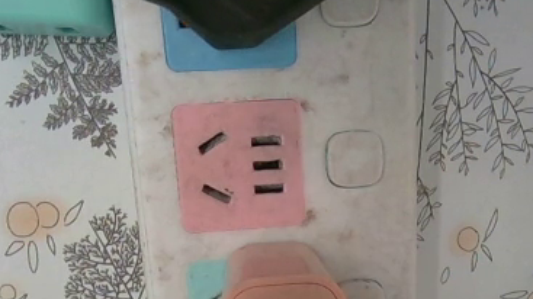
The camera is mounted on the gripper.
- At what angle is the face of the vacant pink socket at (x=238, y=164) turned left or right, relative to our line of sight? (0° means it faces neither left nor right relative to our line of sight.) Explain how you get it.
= Normal (right, down, forward): (0.07, 0.02, -1.00)
Result: 1 deg right
